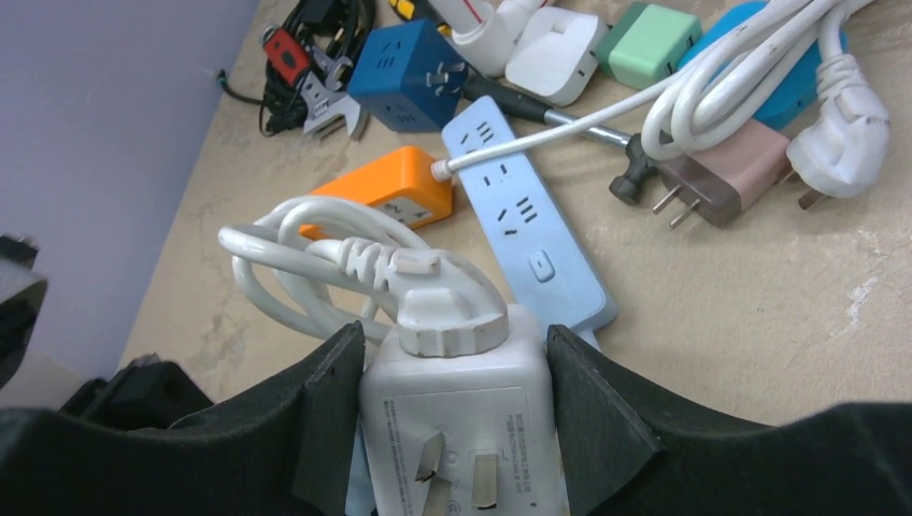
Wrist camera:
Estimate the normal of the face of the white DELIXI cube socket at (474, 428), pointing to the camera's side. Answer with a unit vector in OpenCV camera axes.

(-0.09, 0.21, -0.97)

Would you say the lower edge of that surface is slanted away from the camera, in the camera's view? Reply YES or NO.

YES

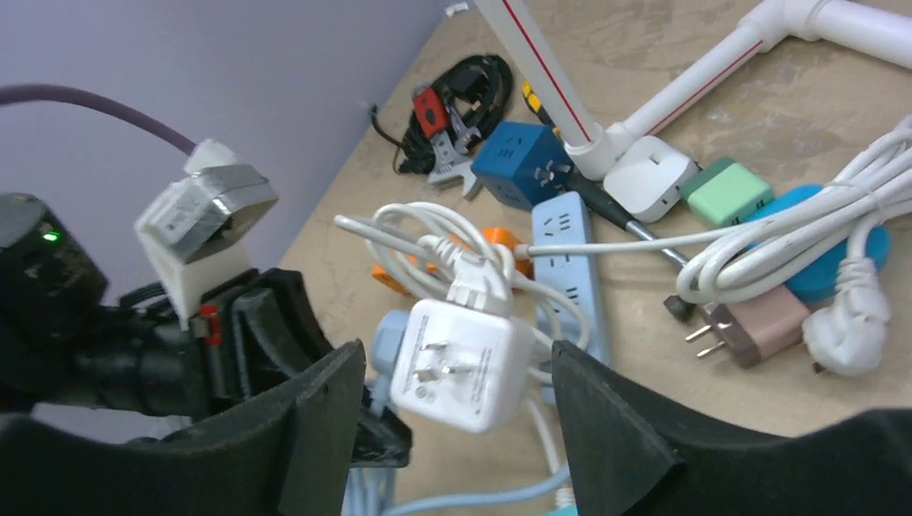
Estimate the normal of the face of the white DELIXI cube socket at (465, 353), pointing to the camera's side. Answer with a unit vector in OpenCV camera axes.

(-0.29, -0.16, -0.94)

